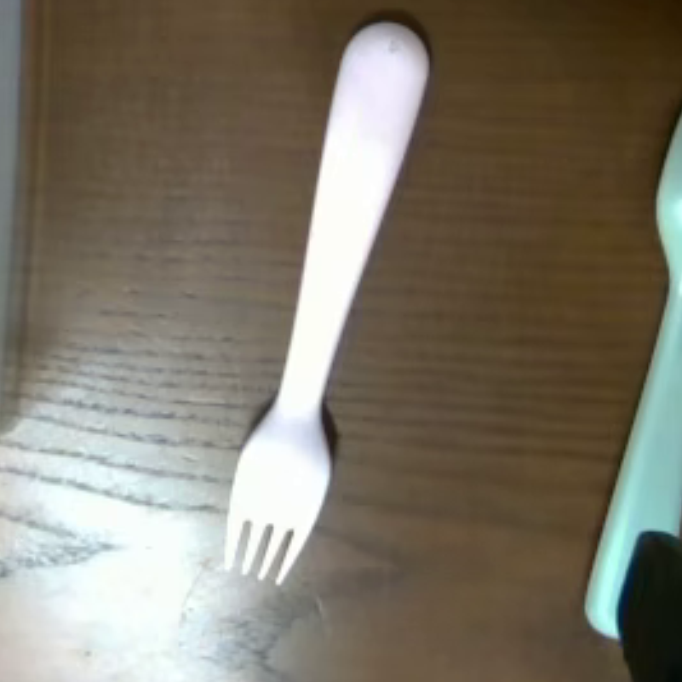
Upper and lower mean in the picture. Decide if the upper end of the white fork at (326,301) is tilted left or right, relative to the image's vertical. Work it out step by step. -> Ends: upper (395,21); lower (256,578)
Result: Right
